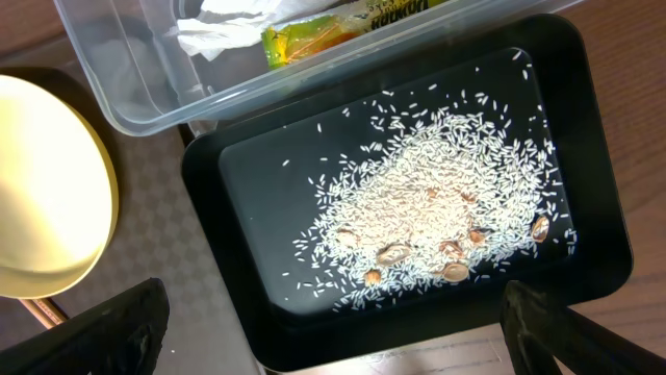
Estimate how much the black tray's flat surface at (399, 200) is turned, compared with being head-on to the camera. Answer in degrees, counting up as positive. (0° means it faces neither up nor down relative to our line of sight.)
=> -12
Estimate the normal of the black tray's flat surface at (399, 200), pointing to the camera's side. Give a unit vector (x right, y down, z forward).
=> [-0.10, 0.16, -0.98]
